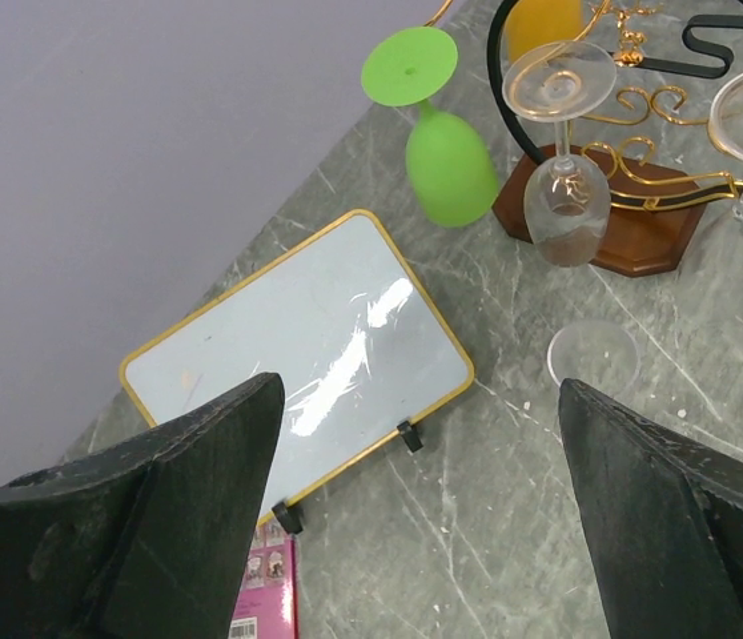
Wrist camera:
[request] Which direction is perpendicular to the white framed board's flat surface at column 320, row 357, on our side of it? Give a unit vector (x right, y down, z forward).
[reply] [-0.05, 0.01, -1.00]
